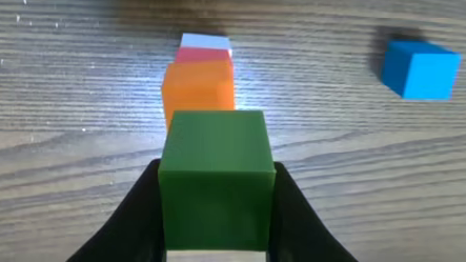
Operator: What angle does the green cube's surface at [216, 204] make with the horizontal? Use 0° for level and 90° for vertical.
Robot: 6°
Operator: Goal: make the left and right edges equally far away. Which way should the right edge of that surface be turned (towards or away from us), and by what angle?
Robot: 0°
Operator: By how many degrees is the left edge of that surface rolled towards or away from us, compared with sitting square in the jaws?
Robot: 0°
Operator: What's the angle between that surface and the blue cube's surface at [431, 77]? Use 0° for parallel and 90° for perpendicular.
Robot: 5°
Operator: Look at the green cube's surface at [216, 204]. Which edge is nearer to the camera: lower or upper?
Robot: upper
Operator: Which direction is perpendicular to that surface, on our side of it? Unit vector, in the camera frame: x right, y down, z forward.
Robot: [0.04, 0.38, -0.93]
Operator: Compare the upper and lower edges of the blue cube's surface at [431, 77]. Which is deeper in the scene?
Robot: lower
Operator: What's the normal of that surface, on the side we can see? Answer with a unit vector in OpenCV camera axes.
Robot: [0.03, 0.46, -0.89]
